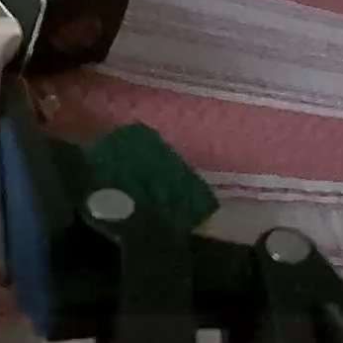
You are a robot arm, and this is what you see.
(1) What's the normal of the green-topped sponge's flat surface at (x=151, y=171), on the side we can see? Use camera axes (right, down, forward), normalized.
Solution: [0.55, -0.54, -0.64]
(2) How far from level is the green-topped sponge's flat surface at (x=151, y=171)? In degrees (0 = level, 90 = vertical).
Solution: 6 degrees.
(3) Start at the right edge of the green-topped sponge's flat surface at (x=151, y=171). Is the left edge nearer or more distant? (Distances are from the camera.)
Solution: Nearer.
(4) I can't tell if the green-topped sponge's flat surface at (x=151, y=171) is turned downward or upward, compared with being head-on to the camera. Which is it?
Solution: Up.
